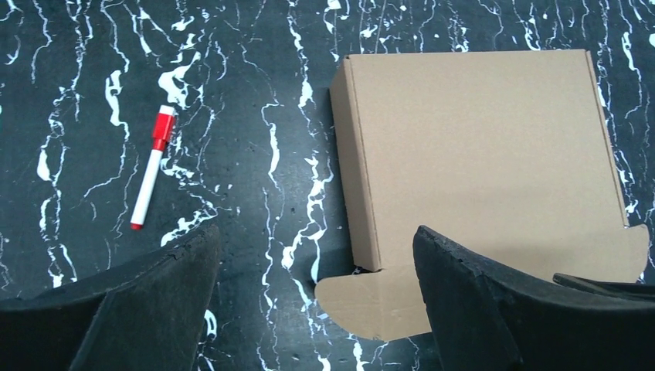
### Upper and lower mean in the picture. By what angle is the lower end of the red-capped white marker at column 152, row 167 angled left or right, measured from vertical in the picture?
left by 16°

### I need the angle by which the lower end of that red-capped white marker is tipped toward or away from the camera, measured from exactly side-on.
toward the camera by 4°

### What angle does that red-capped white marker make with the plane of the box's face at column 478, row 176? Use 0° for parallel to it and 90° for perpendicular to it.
2°

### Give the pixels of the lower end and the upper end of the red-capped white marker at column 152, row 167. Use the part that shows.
column 135, row 229 and column 170, row 106

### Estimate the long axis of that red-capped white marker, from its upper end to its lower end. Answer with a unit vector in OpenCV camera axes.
[-0.21, 0.97, -0.13]

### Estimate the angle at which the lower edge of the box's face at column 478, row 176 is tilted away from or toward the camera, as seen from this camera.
toward the camera by 10°

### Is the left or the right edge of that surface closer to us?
the left edge

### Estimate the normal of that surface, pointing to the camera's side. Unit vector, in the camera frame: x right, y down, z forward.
[0.20, -0.12, -0.97]

